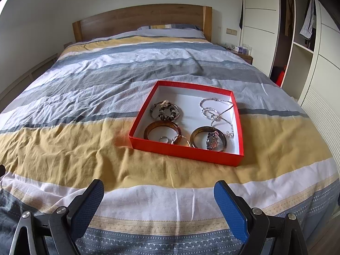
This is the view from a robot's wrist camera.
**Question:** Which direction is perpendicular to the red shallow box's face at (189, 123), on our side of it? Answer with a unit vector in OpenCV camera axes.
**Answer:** [0.01, -0.70, -0.71]

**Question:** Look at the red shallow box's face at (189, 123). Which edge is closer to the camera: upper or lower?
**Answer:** Lower.

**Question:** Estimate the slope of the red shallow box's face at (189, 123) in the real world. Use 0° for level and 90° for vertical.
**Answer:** 3 degrees.

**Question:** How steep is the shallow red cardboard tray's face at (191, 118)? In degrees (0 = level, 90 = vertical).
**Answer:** 2 degrees.

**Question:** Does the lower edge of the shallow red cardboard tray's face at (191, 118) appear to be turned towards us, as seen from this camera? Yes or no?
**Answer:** Yes.

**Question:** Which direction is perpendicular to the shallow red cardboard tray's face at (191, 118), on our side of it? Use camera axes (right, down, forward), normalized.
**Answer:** [0.02, -0.70, -0.71]

